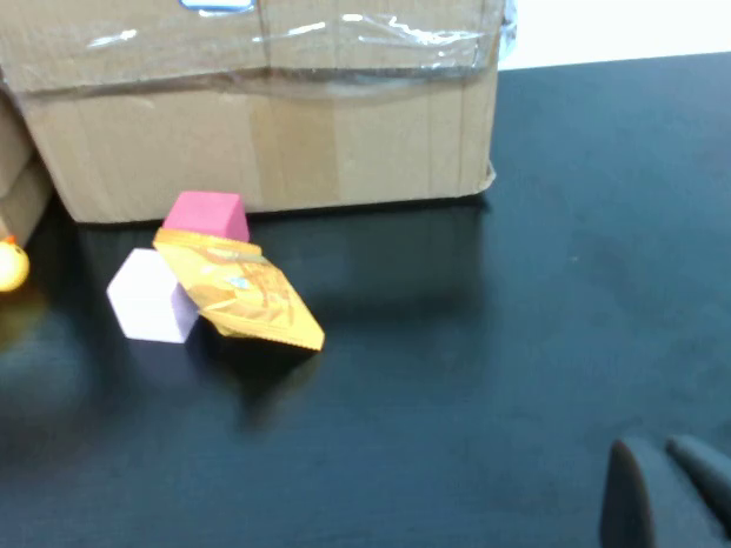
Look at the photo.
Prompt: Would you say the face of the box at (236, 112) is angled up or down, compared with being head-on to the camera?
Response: down

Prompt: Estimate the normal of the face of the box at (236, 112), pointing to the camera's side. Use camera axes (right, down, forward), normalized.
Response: (0.04, 0.70, -0.71)

